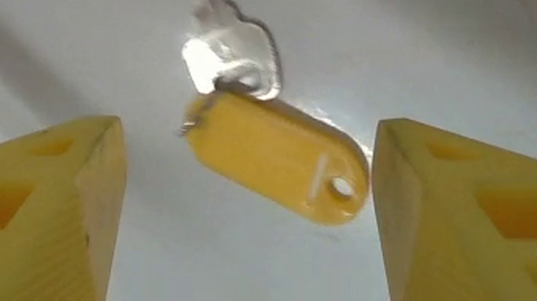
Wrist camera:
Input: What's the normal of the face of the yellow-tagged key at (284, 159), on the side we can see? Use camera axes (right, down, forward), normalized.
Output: (-0.36, 0.39, -0.85)
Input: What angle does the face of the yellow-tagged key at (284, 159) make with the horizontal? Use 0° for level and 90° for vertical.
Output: 4°
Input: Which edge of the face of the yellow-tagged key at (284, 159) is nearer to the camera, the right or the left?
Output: the right edge
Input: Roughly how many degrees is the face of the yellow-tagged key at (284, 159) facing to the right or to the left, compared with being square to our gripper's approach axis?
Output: 24° to the left
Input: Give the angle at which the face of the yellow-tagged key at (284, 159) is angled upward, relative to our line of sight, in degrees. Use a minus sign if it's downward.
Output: -26
